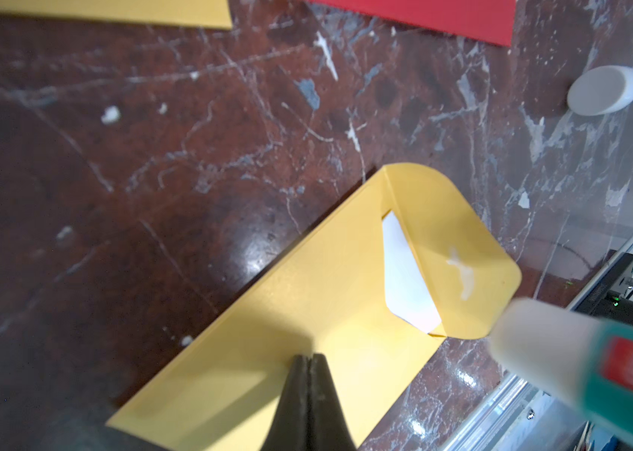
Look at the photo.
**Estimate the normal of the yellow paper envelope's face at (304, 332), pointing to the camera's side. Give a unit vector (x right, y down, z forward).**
[0.49, 0.25, -0.84]

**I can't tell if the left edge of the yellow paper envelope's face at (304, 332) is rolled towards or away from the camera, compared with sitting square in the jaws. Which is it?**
Towards

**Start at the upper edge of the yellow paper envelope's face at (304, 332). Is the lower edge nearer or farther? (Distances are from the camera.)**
Farther

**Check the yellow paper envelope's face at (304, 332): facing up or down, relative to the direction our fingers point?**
Up

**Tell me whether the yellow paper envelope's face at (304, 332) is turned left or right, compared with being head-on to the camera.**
Right

